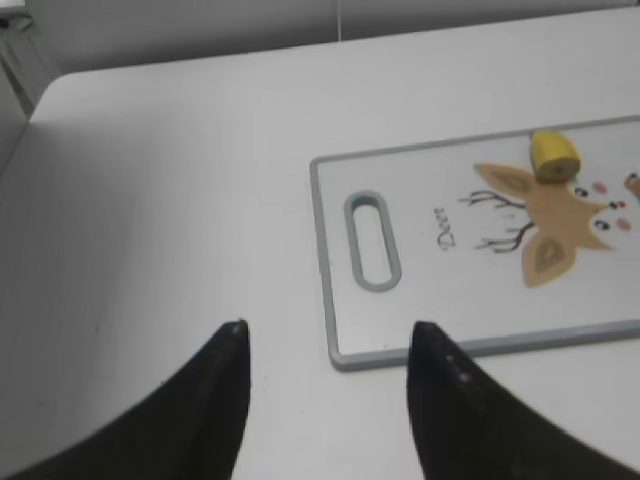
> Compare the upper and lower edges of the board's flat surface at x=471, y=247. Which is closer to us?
Lower.
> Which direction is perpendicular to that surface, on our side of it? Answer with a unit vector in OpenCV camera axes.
(-0.07, -0.63, -0.77)
